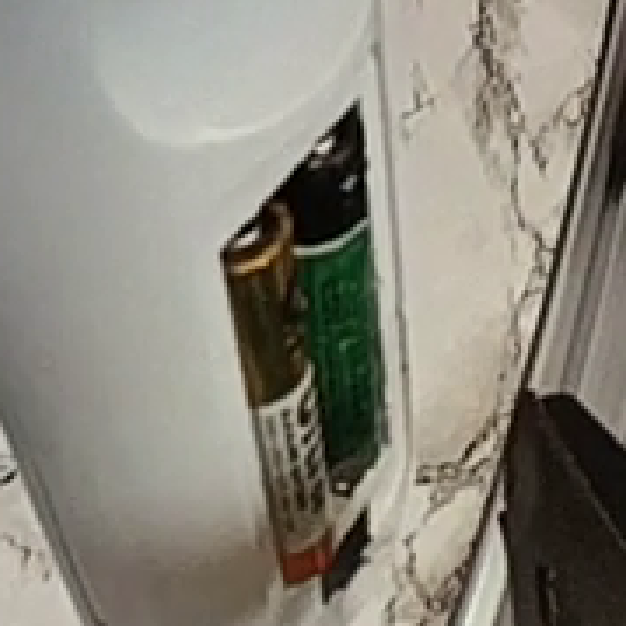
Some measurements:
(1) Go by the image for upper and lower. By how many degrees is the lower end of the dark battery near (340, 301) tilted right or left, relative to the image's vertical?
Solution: 6 degrees right.
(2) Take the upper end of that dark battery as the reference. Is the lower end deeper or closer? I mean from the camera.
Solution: Deeper.
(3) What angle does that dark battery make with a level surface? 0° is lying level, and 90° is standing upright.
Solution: 51 degrees.
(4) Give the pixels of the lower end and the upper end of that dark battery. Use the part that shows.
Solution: (358, 487) and (321, 117)
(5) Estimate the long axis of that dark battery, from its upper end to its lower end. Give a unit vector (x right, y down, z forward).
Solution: [0.09, 0.72, 0.69]
